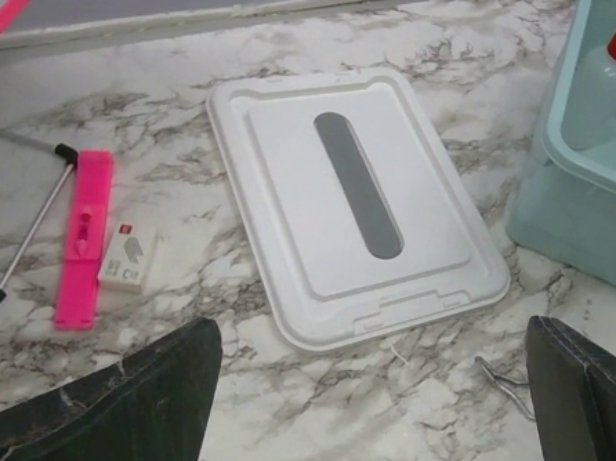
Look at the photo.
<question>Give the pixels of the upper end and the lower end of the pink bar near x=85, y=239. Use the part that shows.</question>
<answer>x=97, y=150 and x=72, y=330</answer>
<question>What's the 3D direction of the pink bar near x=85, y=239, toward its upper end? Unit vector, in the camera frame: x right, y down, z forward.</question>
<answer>(-0.05, -0.86, 0.51)</answer>
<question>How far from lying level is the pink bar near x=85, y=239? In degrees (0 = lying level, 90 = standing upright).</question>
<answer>2 degrees</answer>
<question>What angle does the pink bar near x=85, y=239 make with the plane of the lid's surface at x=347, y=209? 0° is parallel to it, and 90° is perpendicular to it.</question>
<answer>3 degrees</answer>
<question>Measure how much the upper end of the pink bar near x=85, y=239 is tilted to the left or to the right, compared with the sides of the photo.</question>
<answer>8 degrees to the right</answer>
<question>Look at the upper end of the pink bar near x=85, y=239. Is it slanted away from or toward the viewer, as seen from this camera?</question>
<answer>away from the viewer</answer>
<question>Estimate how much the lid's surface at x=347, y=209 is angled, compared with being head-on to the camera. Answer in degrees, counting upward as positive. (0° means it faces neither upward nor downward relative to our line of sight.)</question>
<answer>36</answer>
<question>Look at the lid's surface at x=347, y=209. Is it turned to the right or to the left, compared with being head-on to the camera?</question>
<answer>to the right</answer>
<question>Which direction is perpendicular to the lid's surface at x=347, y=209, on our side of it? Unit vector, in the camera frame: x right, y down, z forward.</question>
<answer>(0.11, -0.55, -0.83)</answer>
